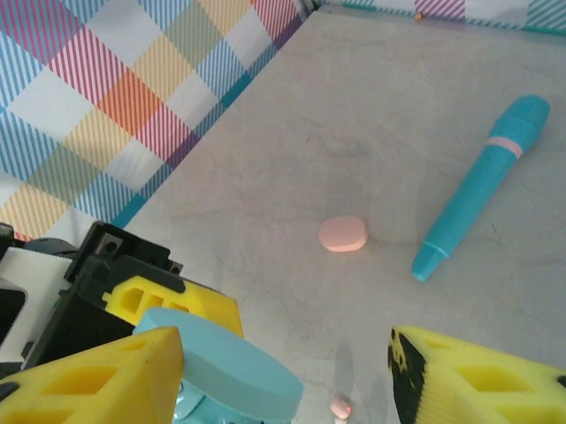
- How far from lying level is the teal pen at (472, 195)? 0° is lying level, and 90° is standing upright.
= 4°
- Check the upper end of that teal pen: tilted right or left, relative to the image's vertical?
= right
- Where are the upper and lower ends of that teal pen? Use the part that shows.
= (538, 97) and (416, 278)
